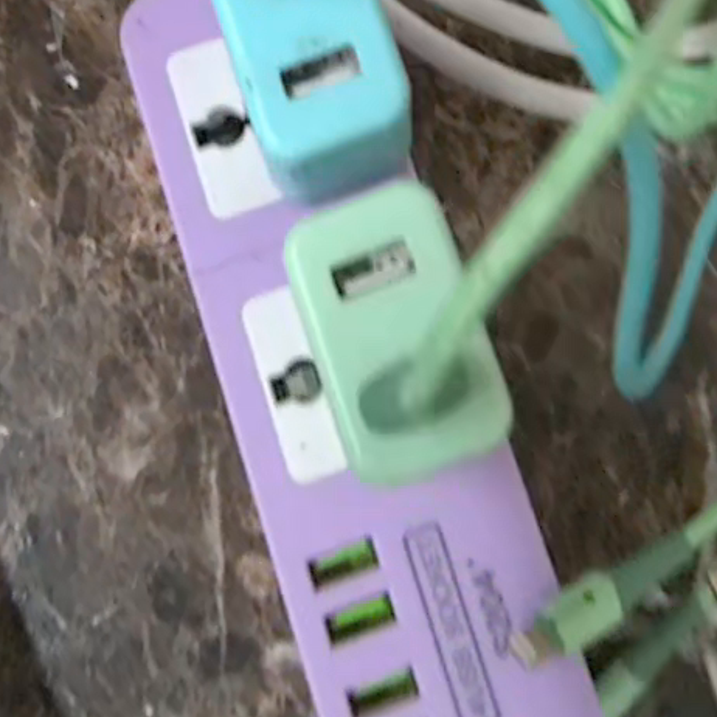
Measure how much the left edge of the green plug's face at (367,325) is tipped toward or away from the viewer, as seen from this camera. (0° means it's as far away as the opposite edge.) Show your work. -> Normal (right, down, forward): x=-0.07, y=-0.04, z=-1.00
Result: away from the viewer by 4 degrees
